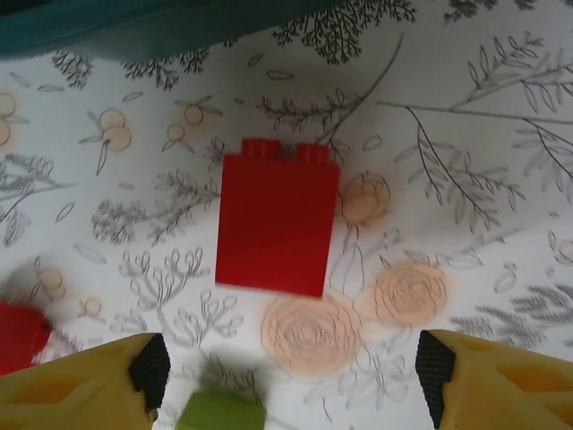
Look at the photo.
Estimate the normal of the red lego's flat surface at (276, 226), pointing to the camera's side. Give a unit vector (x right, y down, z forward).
[-0.10, 0.22, -0.97]
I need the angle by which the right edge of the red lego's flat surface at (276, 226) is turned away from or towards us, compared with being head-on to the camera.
towards by 8 degrees
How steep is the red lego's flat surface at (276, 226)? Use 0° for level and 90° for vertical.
1 degree
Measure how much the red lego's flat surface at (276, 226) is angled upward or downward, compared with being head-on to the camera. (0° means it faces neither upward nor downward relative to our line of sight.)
down by 15 degrees
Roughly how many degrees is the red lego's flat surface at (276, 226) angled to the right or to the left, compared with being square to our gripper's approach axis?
left by 6 degrees
